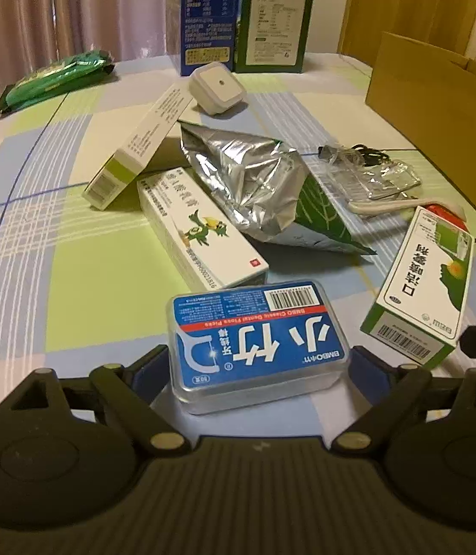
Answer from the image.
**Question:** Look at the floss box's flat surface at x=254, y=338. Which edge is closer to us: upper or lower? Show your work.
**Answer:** Normal (right, down, forward): x=0.04, y=-0.58, z=-0.82
Result: lower

